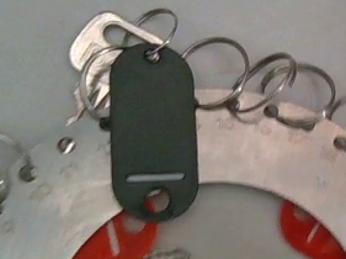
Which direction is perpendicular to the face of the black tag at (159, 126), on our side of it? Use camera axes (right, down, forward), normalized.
(0.09, -0.21, -0.97)

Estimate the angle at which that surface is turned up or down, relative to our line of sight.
12° up

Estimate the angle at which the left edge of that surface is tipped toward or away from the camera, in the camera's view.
4° toward

